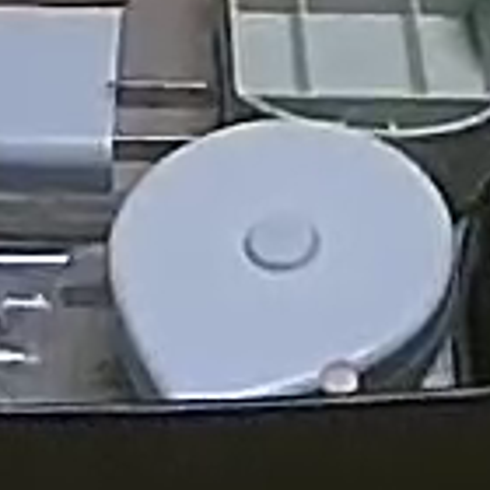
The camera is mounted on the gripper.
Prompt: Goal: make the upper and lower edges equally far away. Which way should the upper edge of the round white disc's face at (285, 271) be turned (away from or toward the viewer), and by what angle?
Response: turn it 38 degrees toward the viewer

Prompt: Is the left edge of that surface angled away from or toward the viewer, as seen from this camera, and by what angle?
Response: 2 degrees away

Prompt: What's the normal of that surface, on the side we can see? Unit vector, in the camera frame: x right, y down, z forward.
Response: x=-0.03, y=-0.63, z=-0.78

